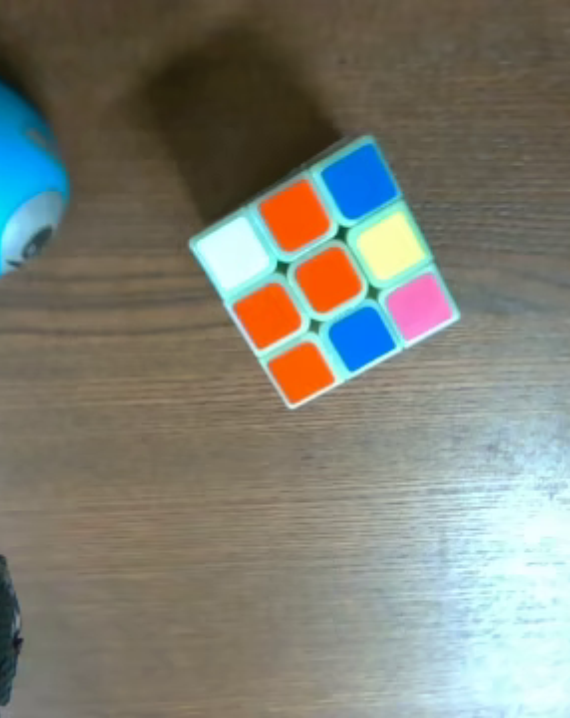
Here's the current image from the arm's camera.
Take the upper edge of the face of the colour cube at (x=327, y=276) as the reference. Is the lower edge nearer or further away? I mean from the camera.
Further away.
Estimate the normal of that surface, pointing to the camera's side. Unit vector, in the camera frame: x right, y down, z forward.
(0.01, 0.30, -0.95)
